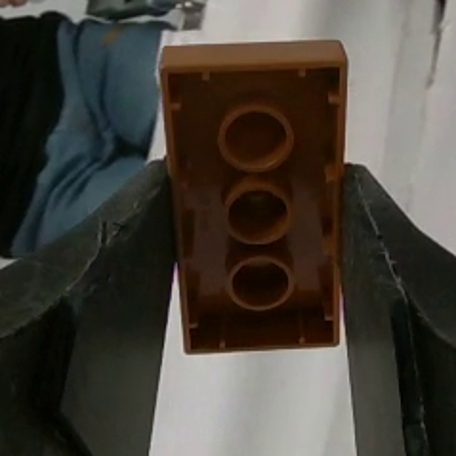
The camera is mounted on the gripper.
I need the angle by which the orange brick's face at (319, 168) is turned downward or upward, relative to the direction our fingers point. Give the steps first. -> Normal (right, down, forward): (0.02, 0.57, -0.82)
Fingers: (0.05, -0.87, 0.49)
Result: 26 degrees upward
